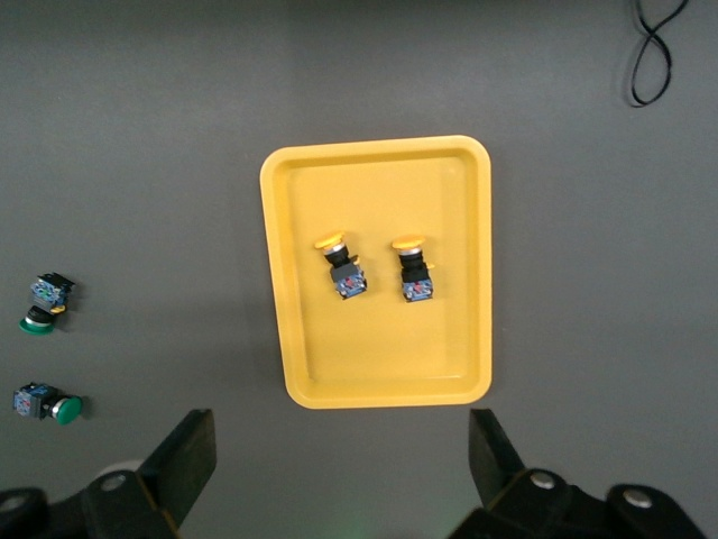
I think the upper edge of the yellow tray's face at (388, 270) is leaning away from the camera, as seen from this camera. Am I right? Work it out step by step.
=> Normal (right, down, forward): x=-0.07, y=0.23, z=-0.97
Result: No.
